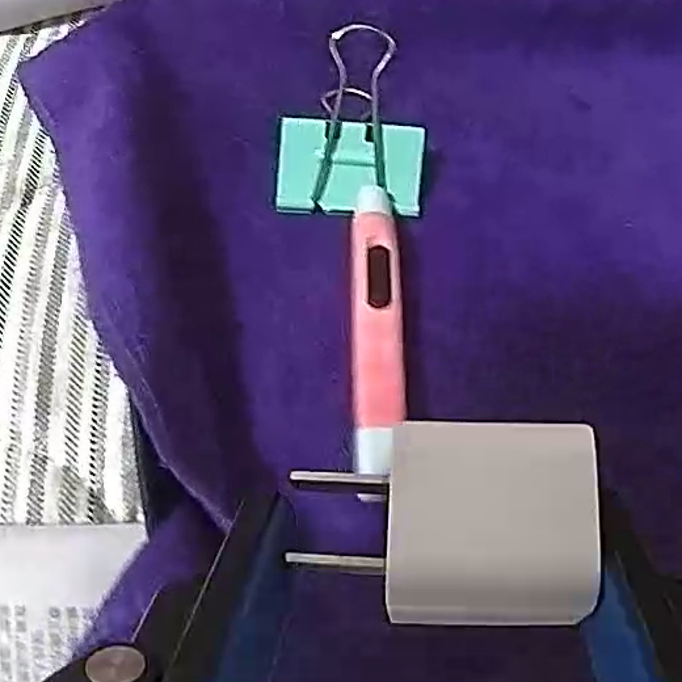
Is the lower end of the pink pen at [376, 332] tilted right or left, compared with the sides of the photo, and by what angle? right by 1 deg
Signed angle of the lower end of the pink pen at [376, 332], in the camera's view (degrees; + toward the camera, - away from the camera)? 32
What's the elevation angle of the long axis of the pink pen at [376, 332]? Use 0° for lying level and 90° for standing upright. 1 deg
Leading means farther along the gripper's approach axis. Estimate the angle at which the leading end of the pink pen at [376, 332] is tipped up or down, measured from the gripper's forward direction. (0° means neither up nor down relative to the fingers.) up by 42 deg
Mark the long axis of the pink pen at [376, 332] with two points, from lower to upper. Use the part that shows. [378, 478] and [375, 186]
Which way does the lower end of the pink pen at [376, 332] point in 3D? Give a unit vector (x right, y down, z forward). (-0.01, 0.86, -0.50)
